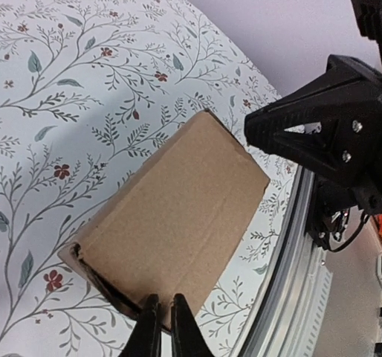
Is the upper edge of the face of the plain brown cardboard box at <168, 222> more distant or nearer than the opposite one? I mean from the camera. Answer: More distant.
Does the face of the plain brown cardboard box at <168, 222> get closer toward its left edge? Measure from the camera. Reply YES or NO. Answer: YES
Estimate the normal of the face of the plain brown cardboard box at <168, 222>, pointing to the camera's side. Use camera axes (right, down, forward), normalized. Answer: x=0.58, y=-0.30, z=-0.76
